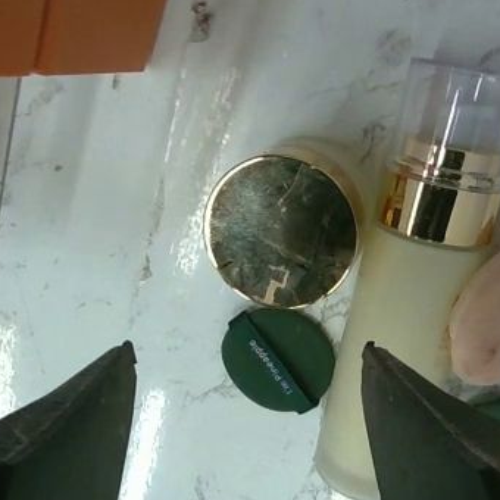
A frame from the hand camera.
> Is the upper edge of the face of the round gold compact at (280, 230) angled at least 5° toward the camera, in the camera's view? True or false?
True.
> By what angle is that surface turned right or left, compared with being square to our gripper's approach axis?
Left by 18°.
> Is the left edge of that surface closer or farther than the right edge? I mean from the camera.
Farther.
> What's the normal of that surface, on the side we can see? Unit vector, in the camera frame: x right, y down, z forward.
x=-0.28, y=0.28, z=-0.92
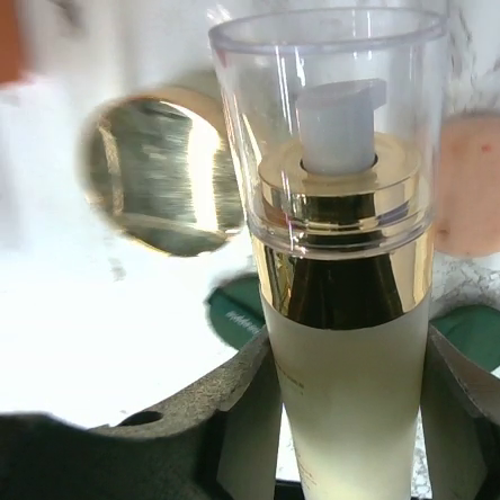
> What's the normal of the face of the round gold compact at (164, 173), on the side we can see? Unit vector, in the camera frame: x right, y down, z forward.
x=-0.26, y=0.47, z=-0.84
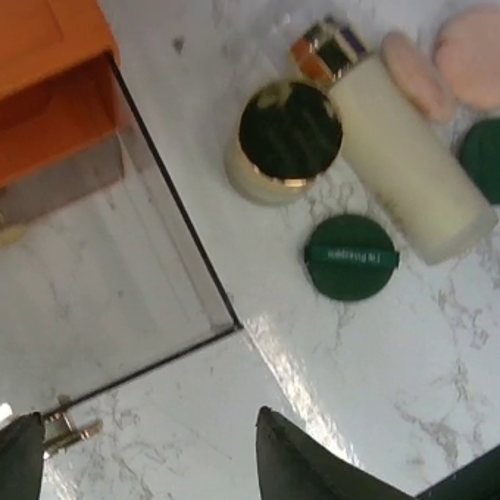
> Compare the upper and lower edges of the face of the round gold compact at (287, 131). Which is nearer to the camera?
The lower edge.
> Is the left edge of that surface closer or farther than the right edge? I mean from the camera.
Closer.
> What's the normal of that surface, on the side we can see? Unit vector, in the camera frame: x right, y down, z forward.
x=0.17, y=-0.20, z=-0.97
